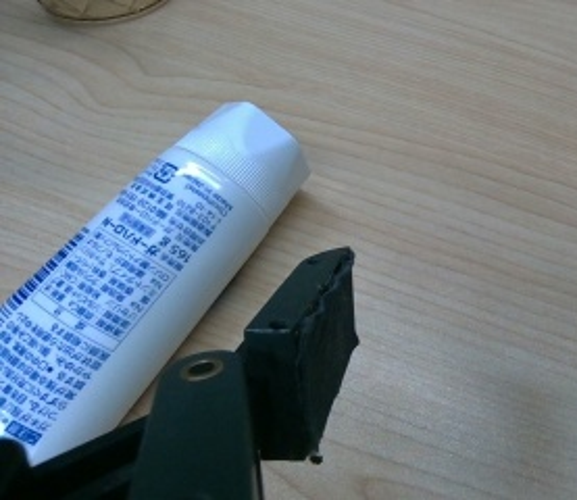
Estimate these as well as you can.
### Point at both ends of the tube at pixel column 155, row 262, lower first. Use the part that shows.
column 1, row 454 and column 269, row 118

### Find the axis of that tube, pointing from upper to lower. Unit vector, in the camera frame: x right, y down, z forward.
x=-0.53, y=0.83, z=-0.19

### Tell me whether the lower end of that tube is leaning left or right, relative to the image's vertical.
left

